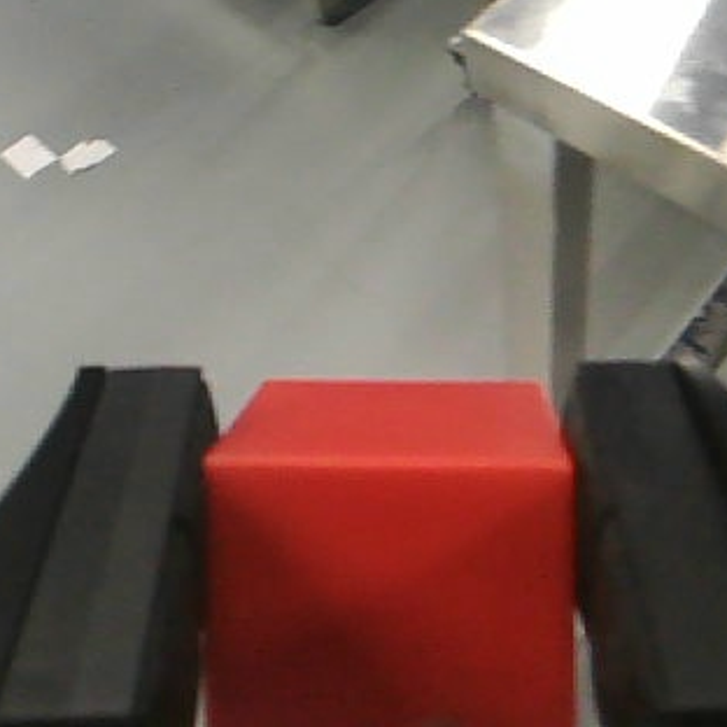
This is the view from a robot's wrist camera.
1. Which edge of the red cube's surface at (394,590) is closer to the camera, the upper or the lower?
Upper.
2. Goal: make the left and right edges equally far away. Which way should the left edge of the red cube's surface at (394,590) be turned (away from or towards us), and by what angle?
Turn it towards us by 1°.
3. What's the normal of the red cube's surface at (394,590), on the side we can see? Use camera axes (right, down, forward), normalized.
x=-0.03, y=0.41, z=-0.91
